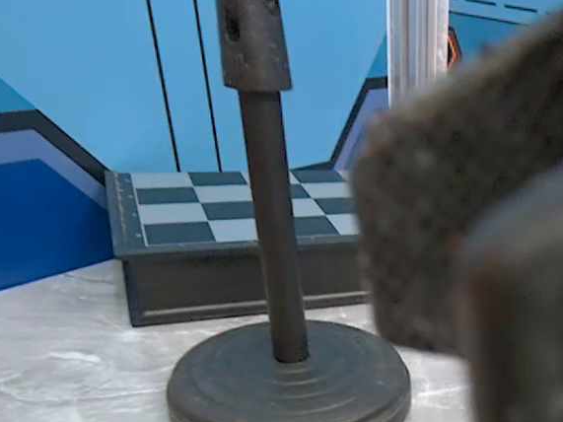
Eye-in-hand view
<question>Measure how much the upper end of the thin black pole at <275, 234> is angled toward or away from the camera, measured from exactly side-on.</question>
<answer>toward by 17°</answer>
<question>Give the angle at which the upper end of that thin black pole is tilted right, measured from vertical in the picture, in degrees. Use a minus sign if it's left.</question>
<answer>-7</answer>
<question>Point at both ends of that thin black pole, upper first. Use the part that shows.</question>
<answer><258, 90> and <291, 362></answer>
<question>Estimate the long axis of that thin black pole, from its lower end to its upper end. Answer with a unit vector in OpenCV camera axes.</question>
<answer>(-0.06, -0.97, -0.25)</answer>
